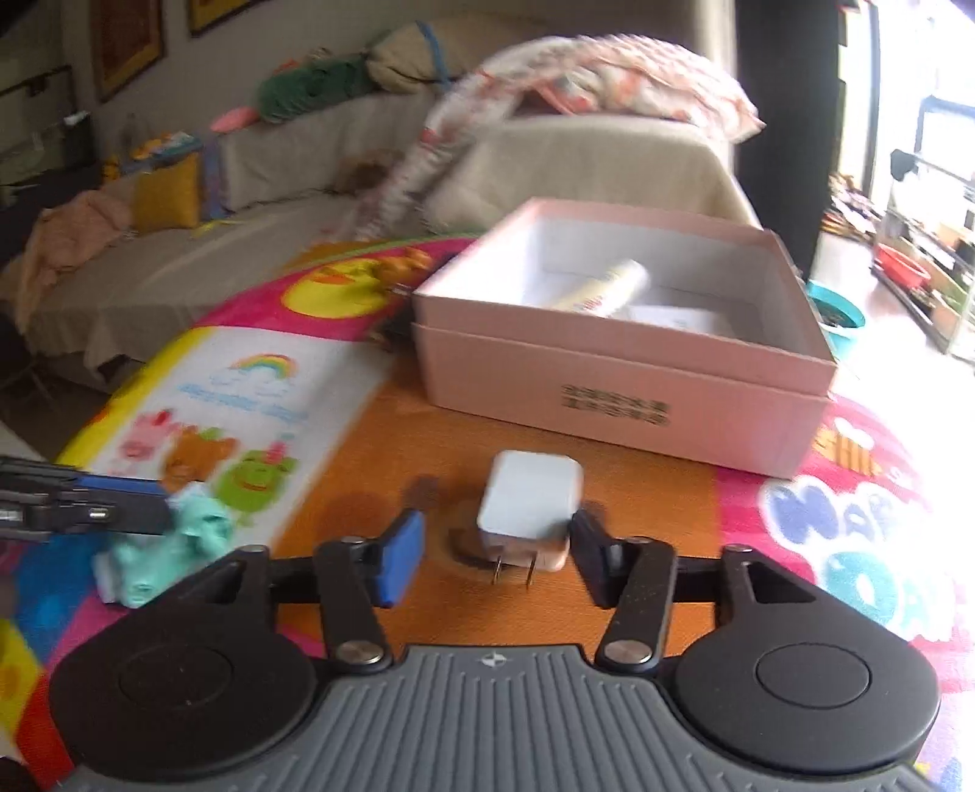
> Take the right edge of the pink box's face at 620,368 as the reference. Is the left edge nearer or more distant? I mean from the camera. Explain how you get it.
Normal (right, down, forward): x=-0.40, y=0.54, z=-0.74
Result: More distant
